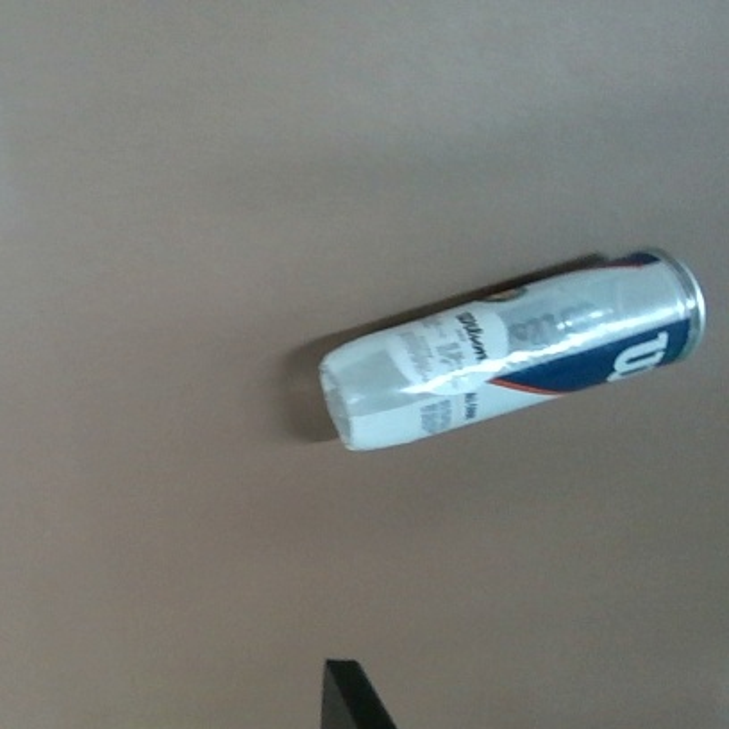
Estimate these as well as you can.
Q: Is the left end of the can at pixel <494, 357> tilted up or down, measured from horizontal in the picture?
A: down
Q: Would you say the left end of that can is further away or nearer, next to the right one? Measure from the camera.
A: nearer
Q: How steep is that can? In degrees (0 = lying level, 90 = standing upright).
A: 0°
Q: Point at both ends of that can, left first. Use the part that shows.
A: <328, 408> and <701, 292>
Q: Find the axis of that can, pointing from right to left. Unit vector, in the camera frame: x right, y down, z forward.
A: x=-0.93, y=0.29, z=-0.23
